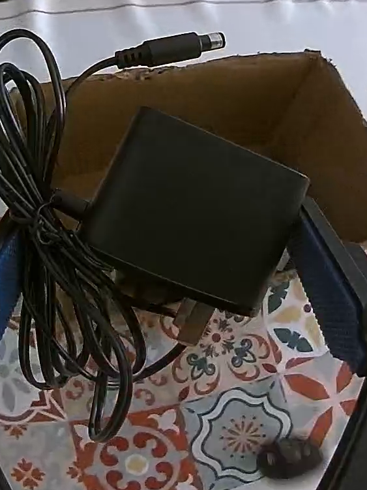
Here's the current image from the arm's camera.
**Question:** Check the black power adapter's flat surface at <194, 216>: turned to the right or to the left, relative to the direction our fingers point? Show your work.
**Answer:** Normal (right, down, forward): [0.18, -0.03, -0.98]
Fingers: [-0.06, -0.59, 0.81]
Result: to the right

